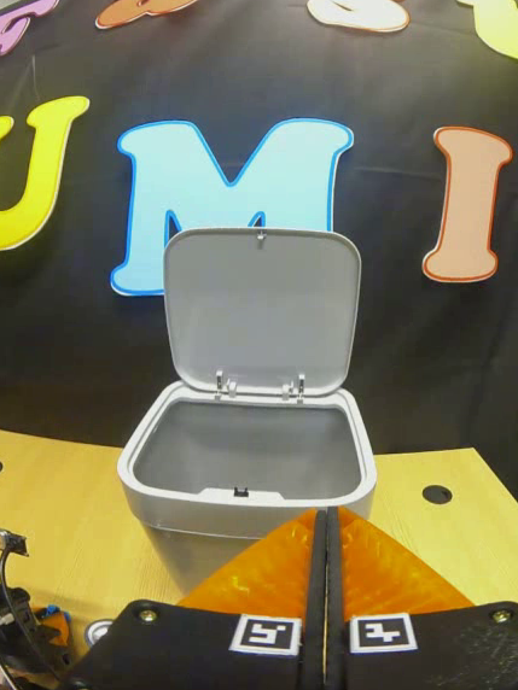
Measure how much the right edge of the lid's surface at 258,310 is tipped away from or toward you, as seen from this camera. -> 7° toward
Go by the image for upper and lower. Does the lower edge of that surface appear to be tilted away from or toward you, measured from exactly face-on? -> Away
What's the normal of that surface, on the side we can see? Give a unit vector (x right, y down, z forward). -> x=-0.11, y=0.45, z=-0.89
